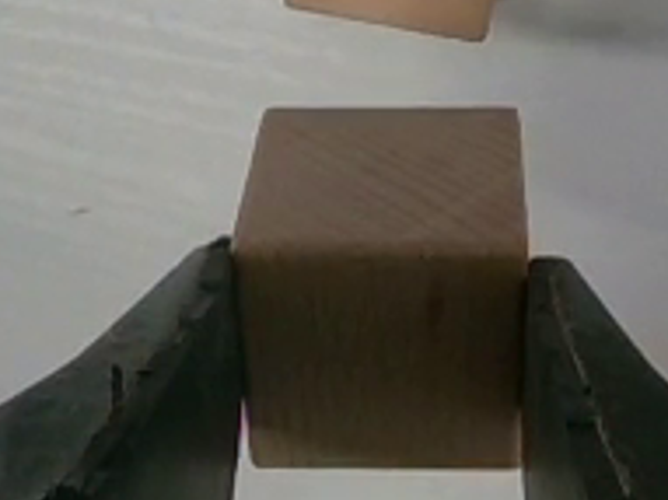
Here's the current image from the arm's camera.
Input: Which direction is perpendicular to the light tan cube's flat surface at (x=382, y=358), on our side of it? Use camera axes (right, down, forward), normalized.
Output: [-0.05, 0.51, -0.86]
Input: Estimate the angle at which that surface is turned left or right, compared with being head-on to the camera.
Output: left by 1 degree
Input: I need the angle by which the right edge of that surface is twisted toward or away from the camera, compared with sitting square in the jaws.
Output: away from the camera by 1 degree
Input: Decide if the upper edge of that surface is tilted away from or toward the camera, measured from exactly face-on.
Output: toward the camera
